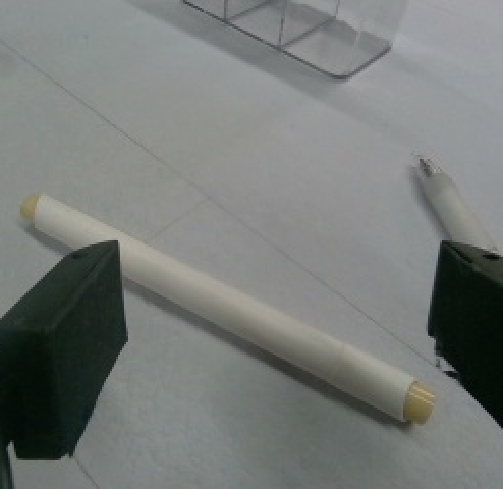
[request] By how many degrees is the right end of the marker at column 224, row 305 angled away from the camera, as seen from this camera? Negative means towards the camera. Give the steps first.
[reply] Ends: right column 431, row 414; left column 25, row 199
Axis, left to right (right, down, forward): (0.88, 0.42, -0.23)
Result: -16
